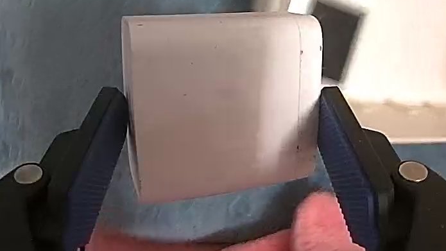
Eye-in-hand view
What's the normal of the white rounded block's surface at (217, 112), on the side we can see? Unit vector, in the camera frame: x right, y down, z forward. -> [0.30, 0.25, -0.92]
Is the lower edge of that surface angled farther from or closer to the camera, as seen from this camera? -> Farther from the camera.
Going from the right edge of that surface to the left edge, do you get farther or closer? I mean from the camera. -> Closer.
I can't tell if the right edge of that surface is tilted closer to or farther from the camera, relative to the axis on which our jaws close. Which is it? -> Farther from the camera.
